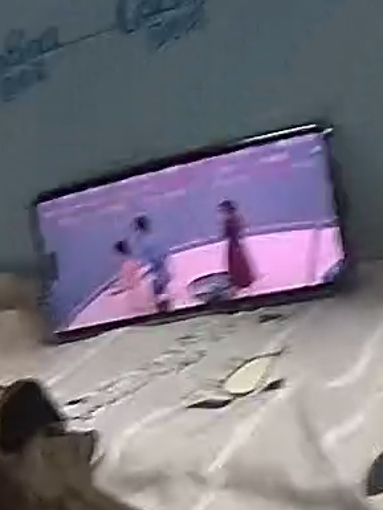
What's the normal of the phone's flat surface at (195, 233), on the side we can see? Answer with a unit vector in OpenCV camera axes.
(-0.46, 0.11, -0.88)
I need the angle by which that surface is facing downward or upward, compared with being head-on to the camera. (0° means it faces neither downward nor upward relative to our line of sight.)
Down by 6°.
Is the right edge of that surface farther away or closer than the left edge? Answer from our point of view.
Closer.
